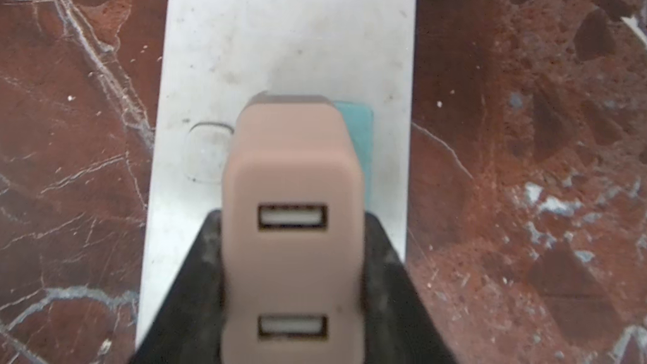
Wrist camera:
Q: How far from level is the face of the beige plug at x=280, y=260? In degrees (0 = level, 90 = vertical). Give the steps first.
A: Normal (right, down, forward): [0.05, 0.35, -0.93]
Up: [0.03, 0.29, -0.96]
Result: 4°
